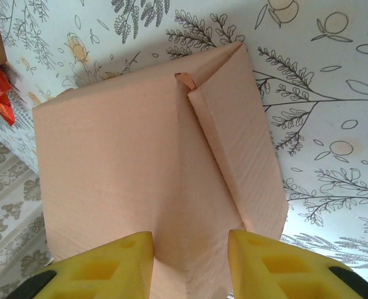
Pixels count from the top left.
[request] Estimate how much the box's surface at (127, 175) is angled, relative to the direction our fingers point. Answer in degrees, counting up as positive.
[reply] 15
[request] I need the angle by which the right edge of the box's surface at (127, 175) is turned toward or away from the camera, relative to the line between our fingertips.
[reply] 41° toward
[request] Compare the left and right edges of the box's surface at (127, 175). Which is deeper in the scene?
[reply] Left
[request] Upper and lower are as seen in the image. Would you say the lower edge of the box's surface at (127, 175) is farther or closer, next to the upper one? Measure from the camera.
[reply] Farther
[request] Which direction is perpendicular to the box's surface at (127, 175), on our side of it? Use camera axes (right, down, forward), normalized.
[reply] [-0.67, 0.14, -0.73]
